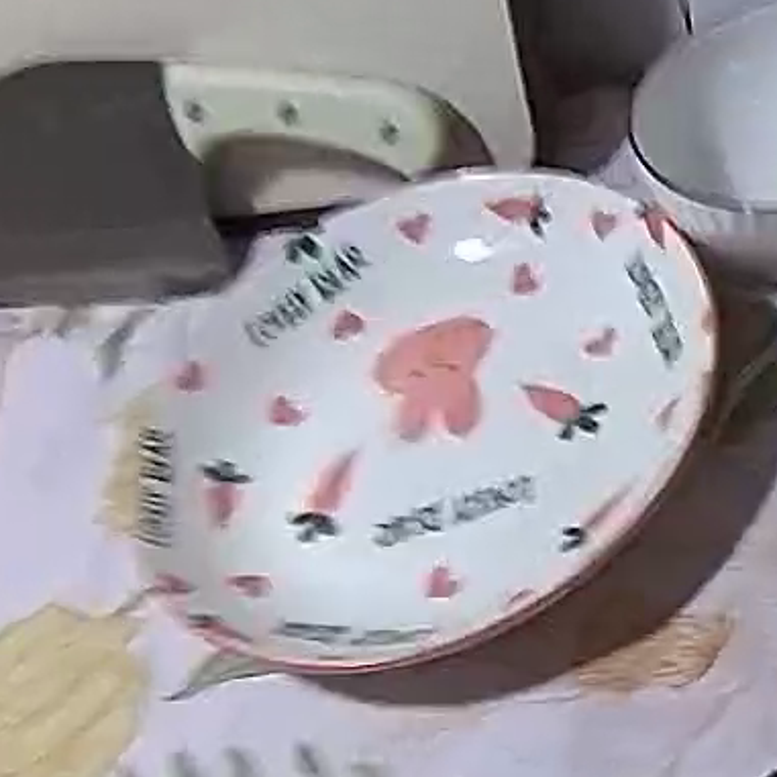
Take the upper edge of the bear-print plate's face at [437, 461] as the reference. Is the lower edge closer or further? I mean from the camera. Closer.
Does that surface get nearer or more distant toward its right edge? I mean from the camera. Nearer.
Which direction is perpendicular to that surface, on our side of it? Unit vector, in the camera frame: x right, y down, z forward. [-0.34, -0.68, -0.65]
